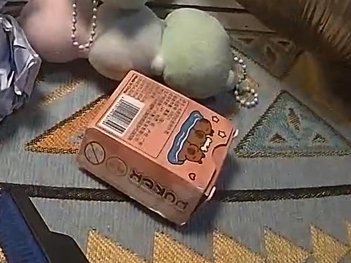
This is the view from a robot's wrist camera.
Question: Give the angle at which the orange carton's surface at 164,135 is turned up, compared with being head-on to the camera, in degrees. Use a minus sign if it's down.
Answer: 40

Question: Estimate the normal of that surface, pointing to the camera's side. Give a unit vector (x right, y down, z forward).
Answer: (0.24, -0.64, -0.73)

